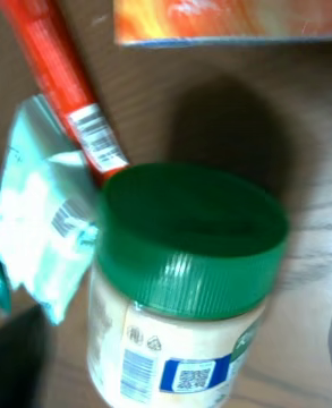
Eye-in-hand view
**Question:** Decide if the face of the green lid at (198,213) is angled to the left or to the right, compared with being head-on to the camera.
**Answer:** Right.

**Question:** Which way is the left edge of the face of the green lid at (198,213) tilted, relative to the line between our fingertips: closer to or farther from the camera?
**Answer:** Closer.

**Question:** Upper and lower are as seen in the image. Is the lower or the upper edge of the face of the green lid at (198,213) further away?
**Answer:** Upper.

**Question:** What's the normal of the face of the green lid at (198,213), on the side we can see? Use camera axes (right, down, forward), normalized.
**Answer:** (0.11, -0.78, -0.61)

